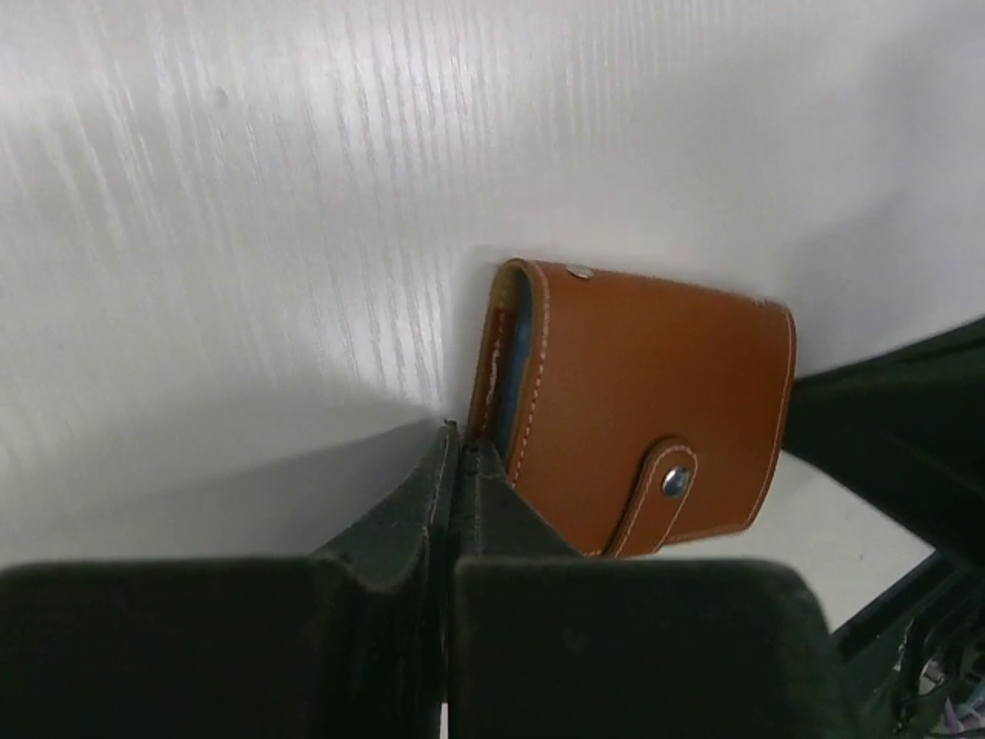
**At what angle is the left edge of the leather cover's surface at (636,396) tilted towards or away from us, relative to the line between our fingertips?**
29° towards

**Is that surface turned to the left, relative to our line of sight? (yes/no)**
no

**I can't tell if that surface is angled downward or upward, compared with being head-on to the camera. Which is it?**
down

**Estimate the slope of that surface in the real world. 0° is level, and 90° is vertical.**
4°

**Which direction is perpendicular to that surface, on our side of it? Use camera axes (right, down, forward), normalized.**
x=0.47, y=0.21, z=-0.86

